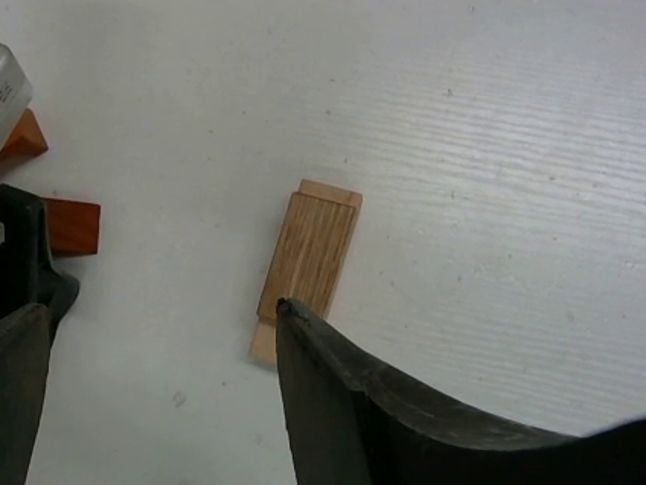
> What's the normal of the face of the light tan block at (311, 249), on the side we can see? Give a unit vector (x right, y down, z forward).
(-0.09, -0.11, -0.99)
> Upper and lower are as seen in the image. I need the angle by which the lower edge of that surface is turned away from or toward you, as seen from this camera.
Toward by 6°.
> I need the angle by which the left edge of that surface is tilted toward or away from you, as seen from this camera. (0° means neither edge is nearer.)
Away by 6°.
